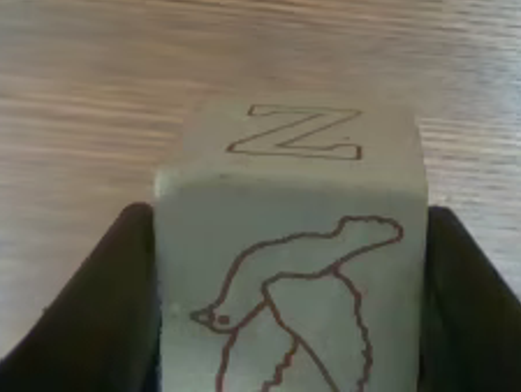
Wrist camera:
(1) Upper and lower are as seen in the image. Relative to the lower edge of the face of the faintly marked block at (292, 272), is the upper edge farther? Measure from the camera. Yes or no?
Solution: No
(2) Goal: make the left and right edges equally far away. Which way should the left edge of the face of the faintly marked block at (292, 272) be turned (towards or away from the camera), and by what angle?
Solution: Turn it towards the camera by 1 degree
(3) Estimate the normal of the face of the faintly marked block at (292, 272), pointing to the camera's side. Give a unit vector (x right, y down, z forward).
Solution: [-0.06, 0.38, -0.92]
